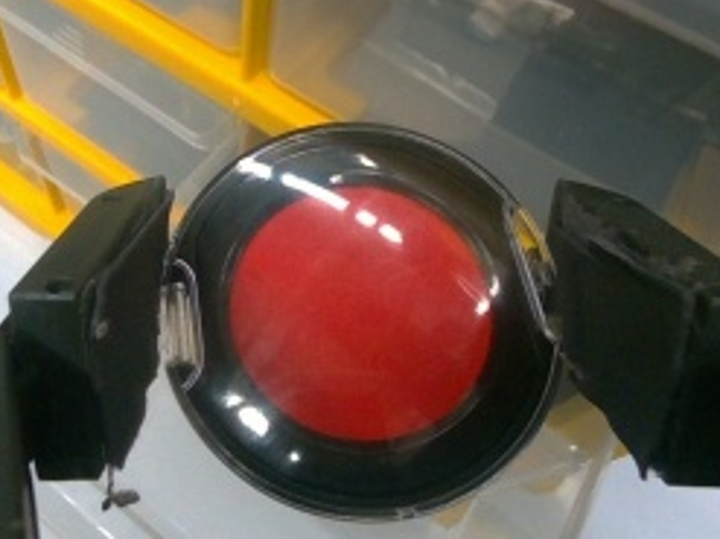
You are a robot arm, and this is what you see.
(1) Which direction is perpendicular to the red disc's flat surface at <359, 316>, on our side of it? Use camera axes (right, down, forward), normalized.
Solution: (0.06, -0.38, -0.92)
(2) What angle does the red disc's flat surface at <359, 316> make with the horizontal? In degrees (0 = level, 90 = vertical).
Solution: 8°.
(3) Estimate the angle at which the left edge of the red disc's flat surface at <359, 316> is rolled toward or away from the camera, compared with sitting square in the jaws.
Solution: Away by 3°.
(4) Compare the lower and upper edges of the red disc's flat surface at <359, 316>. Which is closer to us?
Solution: Lower.
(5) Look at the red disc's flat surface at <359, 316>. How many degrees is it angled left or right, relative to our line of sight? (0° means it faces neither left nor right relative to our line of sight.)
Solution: Right by 3°.
